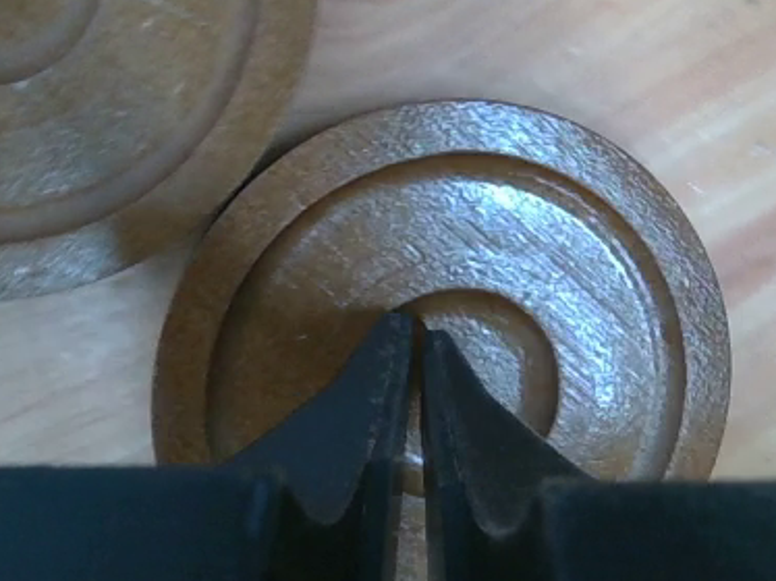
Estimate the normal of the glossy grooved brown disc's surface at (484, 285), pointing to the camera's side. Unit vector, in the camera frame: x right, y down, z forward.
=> x=0.08, y=0.25, z=-0.97
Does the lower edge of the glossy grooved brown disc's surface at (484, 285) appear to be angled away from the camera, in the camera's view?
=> Yes
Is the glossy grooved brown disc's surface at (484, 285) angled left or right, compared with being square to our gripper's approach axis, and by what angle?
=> Right by 9°
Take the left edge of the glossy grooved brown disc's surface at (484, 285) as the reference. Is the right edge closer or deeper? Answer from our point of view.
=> Deeper
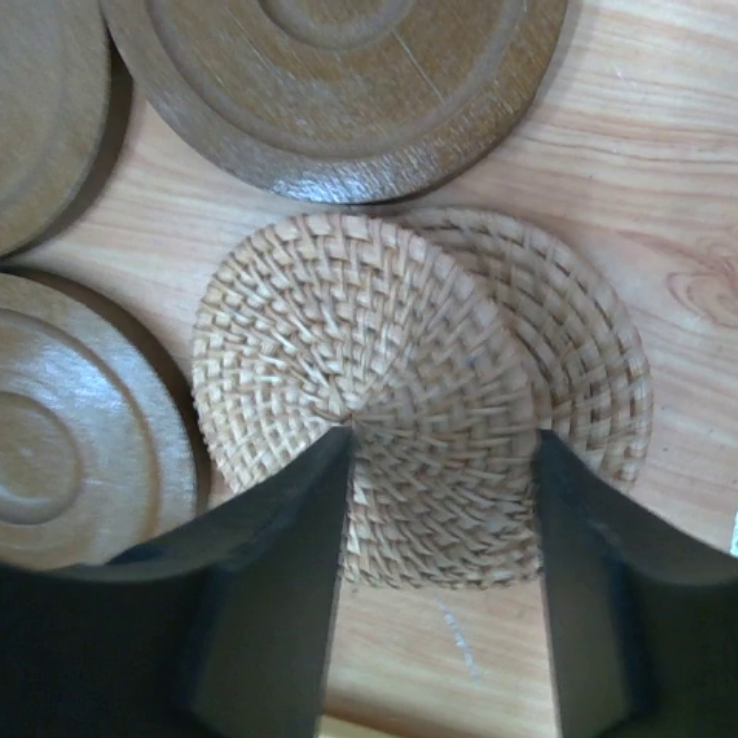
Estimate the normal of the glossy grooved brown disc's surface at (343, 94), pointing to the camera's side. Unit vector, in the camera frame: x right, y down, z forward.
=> x=-0.21, y=0.25, z=-0.94
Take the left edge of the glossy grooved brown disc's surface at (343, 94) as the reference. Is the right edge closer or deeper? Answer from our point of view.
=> Closer
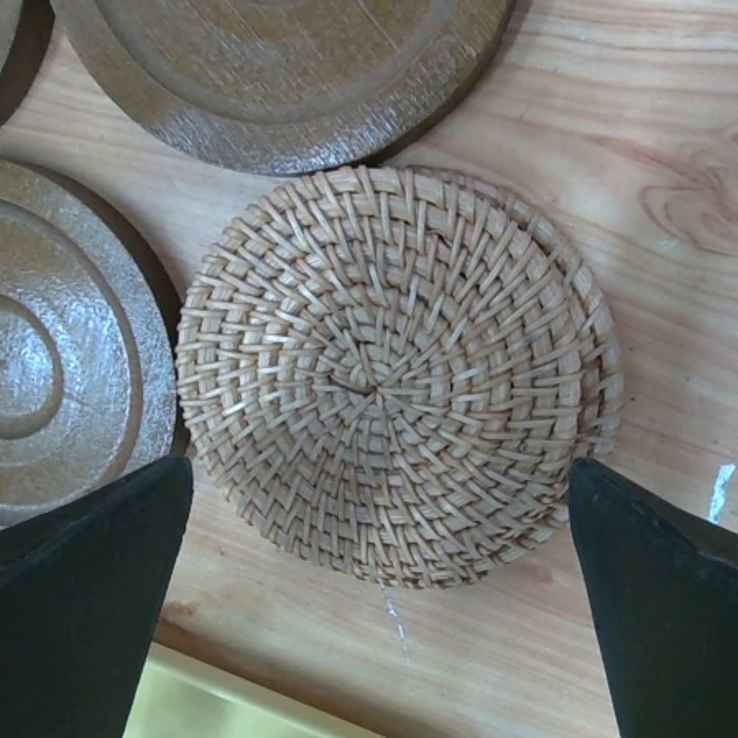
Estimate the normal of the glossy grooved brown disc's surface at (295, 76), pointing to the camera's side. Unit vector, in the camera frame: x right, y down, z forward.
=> x=-0.22, y=0.25, z=-0.94
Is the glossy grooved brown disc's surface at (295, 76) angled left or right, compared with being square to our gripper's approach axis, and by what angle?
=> Left by 11°
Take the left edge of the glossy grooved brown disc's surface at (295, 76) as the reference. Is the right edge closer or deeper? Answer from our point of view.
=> Closer
